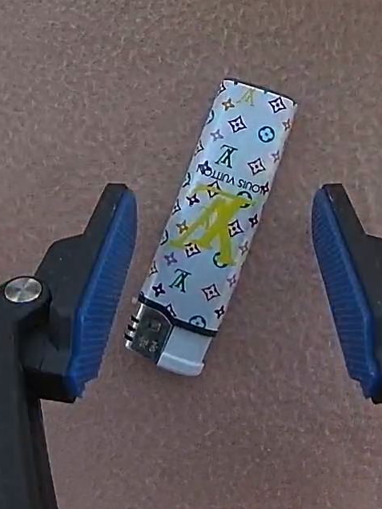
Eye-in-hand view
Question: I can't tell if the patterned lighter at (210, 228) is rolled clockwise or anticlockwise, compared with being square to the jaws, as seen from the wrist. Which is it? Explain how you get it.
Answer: Ends: upper (260, 87); lower (159, 366)
Axis, lower to upper (right, down, forward): (0.34, -0.94, -0.08)
Fingers: (0.06, -0.59, 0.80)
Result: Clockwise.

